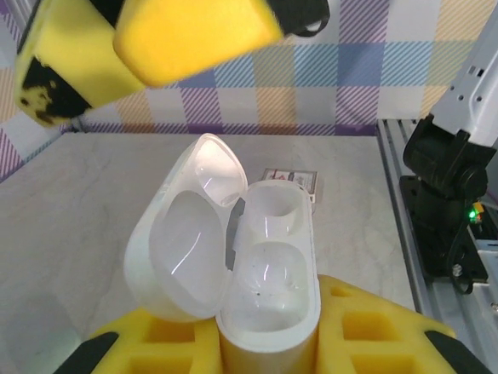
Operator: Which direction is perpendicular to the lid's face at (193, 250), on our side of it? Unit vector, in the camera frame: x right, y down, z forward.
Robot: x=0.78, y=-0.51, z=-0.36
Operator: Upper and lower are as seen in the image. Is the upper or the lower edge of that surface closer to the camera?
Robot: lower
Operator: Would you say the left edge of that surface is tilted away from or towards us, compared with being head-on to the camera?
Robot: towards
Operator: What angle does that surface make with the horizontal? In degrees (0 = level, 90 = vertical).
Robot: 57°
